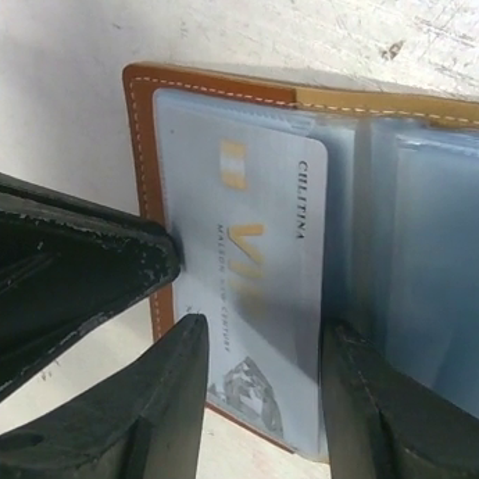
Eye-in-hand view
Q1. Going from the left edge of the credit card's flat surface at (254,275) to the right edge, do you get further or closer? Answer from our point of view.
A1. closer

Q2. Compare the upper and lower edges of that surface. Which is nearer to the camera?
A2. upper

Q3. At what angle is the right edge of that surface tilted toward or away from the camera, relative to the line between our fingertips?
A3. toward by 38 deg

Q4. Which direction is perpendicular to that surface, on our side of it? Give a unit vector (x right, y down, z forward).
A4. [-0.66, 0.31, -0.69]

